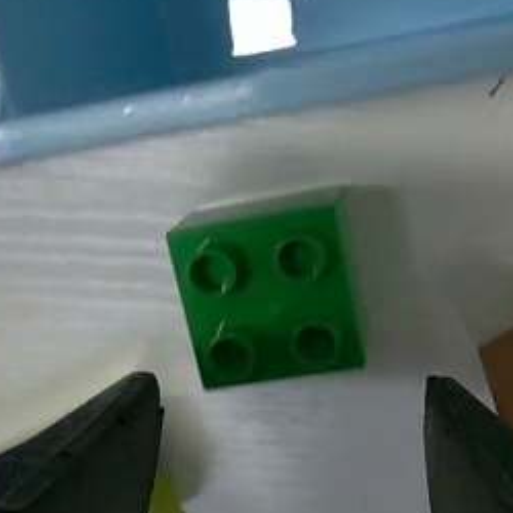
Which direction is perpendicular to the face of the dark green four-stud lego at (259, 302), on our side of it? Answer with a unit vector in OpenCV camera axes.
x=-0.14, y=0.20, z=-0.97

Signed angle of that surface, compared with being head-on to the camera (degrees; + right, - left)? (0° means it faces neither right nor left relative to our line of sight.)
-8

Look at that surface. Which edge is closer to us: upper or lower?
the upper edge

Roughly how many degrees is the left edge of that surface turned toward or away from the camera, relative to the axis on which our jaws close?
away from the camera by 3 degrees

